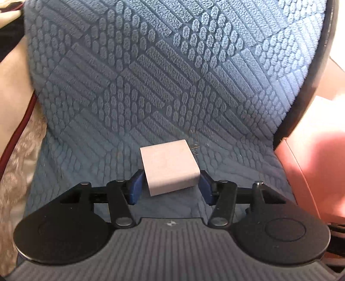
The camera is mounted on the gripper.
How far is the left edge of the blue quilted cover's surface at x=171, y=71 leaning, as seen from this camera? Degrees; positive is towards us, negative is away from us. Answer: 4
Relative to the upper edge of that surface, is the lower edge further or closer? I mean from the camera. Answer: further
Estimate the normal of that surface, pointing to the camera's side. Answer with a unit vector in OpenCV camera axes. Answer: [0.07, 0.68, -0.73]
